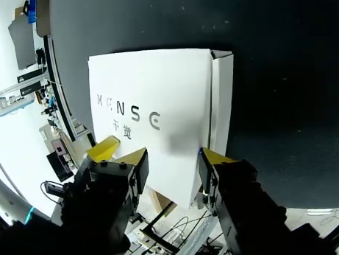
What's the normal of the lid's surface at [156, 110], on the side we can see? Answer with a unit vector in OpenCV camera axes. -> x=-0.62, y=0.31, z=-0.72
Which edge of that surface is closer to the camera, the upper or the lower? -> upper
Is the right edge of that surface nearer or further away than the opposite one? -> nearer
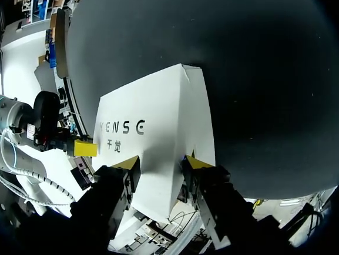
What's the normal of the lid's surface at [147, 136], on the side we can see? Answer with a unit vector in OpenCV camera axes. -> x=-0.58, y=-0.05, z=-0.81
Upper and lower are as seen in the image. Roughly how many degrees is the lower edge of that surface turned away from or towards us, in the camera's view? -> 0°
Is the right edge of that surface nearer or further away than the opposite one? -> nearer
